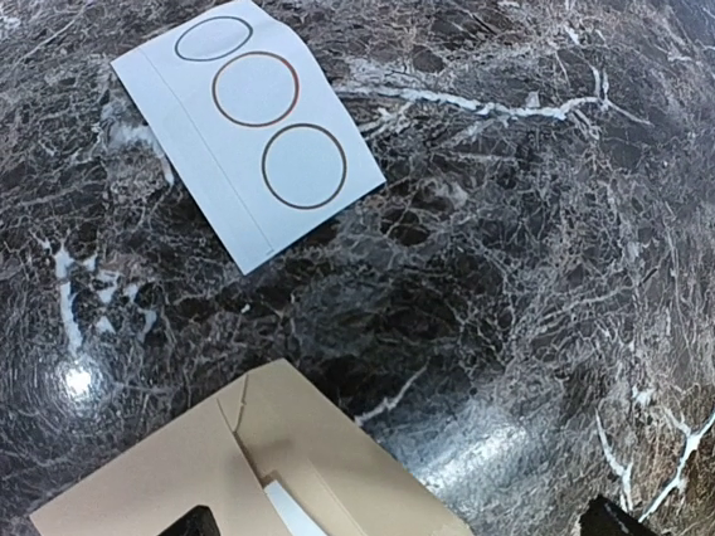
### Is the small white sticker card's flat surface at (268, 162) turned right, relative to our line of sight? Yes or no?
yes

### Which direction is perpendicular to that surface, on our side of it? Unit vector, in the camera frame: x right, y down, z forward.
[0.37, 0.00, -0.93]

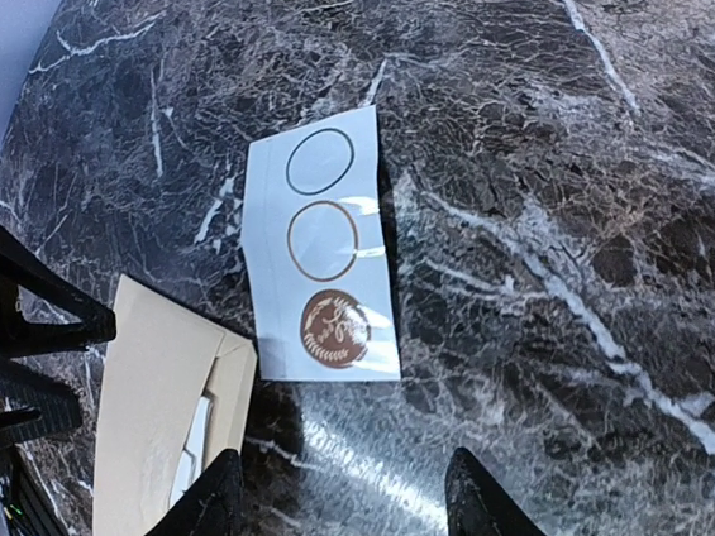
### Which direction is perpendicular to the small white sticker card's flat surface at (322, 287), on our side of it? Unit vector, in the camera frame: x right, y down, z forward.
[-0.45, 0.05, -0.89]

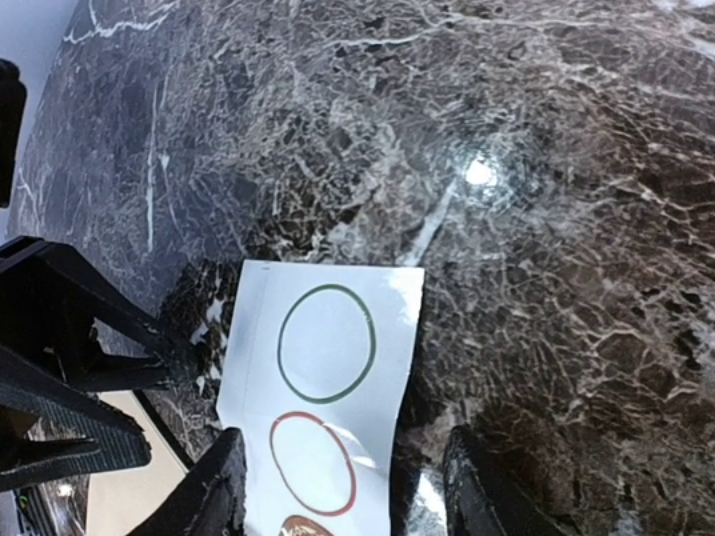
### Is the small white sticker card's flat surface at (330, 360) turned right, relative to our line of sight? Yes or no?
no

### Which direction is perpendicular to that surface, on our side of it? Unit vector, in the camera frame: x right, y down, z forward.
[-0.58, -0.22, -0.78]

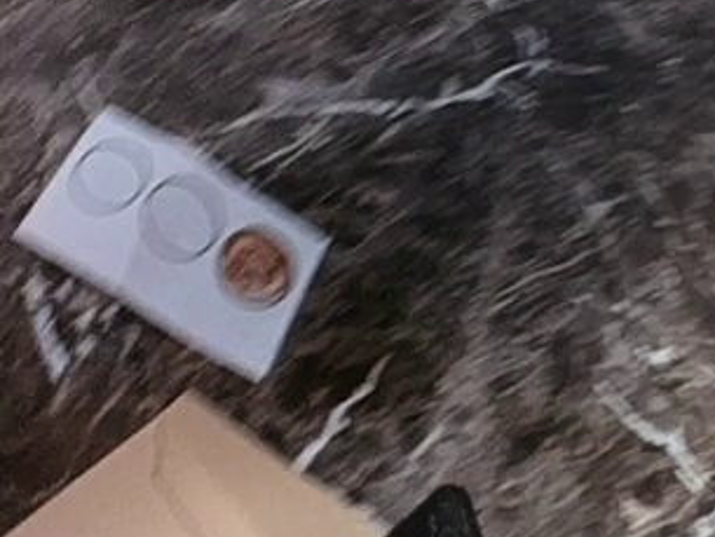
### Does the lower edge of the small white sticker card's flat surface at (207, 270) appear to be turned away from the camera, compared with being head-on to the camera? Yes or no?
no

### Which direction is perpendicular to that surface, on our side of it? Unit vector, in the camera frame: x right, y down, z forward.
[0.31, -0.33, -0.89]

